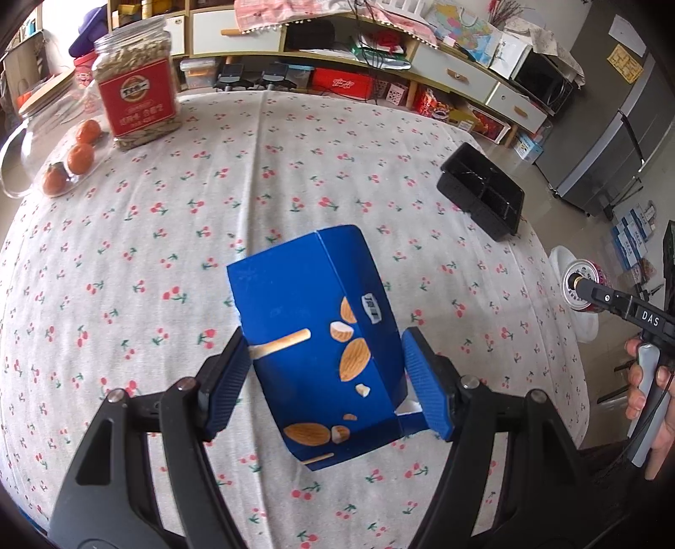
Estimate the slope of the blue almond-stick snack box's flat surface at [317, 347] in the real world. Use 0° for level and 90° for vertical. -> 23°
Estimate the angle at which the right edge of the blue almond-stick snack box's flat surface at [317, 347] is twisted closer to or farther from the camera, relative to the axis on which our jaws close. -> 6° closer
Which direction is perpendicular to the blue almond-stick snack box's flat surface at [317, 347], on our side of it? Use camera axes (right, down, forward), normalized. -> (-0.05, -0.20, -0.98)
